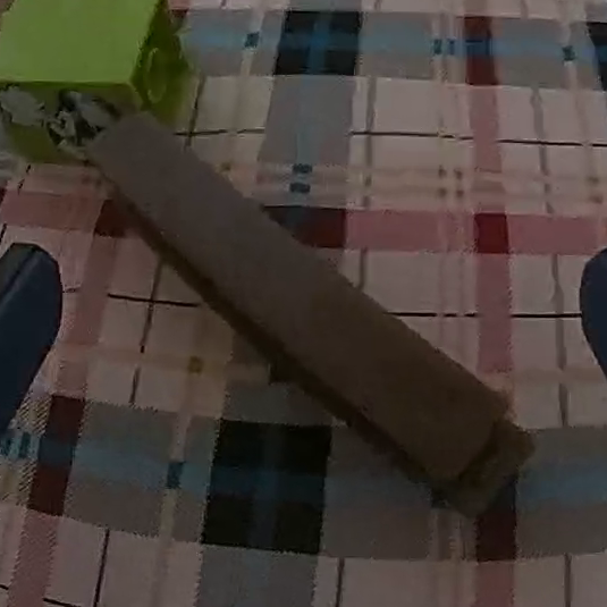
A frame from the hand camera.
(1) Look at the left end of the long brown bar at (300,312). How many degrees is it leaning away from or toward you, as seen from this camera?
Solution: Away from me by 20°
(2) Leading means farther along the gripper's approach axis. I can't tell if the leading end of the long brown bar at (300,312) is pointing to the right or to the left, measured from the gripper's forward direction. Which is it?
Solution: To the left
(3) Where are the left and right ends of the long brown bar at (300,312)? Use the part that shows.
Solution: (104,126) and (509,481)
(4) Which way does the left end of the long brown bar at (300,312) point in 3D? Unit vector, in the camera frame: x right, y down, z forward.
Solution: [-0.71, -0.63, 0.31]
